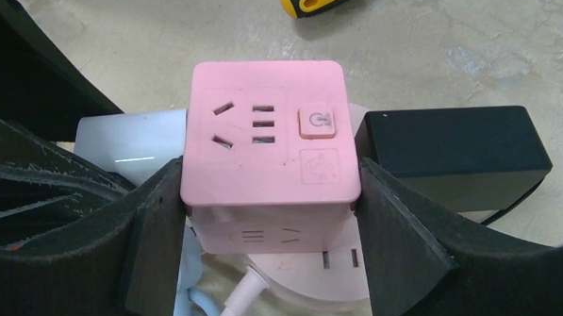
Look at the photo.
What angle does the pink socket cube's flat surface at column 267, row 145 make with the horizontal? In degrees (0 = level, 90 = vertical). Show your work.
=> Normal (right, down, forward): x=0.01, y=-0.42, z=-0.91
Up: x=-0.26, y=-0.15, z=-0.95
Result: 22 degrees
